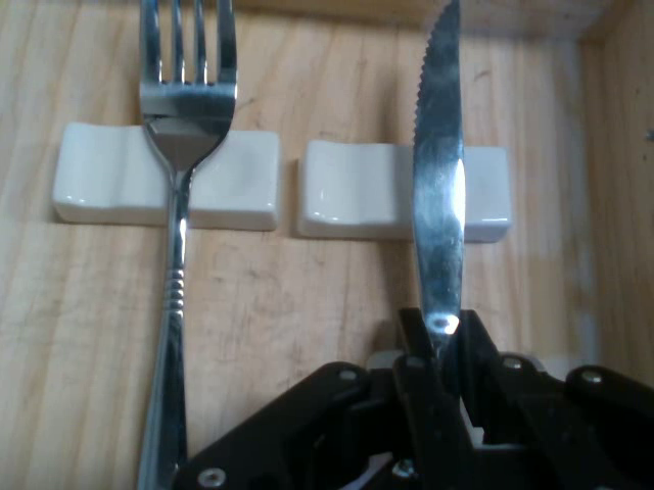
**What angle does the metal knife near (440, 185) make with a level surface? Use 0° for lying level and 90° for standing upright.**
10°

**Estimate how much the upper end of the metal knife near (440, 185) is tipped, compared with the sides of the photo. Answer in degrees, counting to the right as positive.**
-2

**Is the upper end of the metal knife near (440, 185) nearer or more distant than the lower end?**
More distant

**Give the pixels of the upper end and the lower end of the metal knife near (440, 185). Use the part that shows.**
(435, 1) and (446, 358)

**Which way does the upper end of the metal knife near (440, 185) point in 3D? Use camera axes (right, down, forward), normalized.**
(0.00, -0.99, 0.16)

